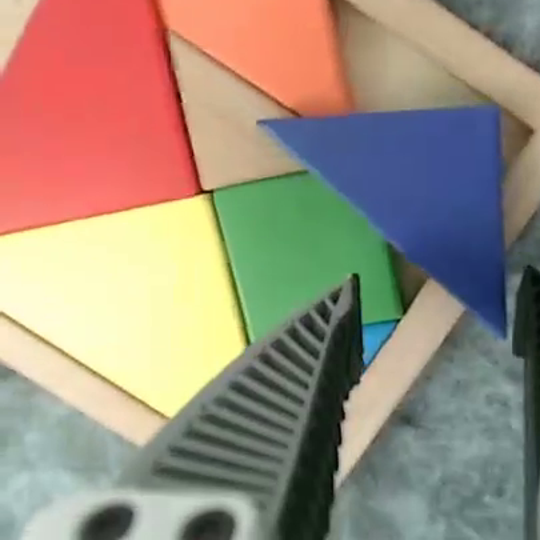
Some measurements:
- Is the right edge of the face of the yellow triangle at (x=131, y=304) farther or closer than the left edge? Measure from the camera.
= Closer
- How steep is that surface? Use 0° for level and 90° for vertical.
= 1°
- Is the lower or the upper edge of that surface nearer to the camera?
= Upper
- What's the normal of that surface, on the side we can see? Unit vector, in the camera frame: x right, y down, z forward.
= [-0.29, 0.22, -0.93]
